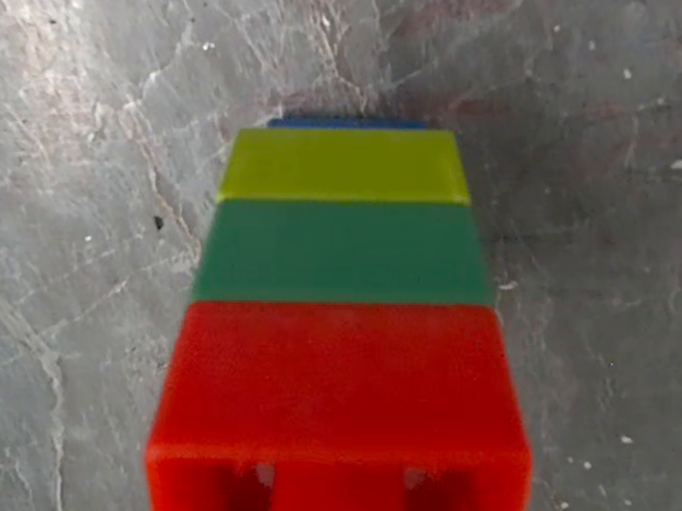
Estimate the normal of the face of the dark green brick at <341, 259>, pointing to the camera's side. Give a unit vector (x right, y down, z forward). (0.02, -0.84, -0.54)
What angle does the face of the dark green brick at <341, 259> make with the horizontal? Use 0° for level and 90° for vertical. 88 degrees
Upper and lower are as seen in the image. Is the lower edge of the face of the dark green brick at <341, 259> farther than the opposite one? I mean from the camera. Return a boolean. false
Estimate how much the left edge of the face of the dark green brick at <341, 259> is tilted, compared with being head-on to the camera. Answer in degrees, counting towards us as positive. 3
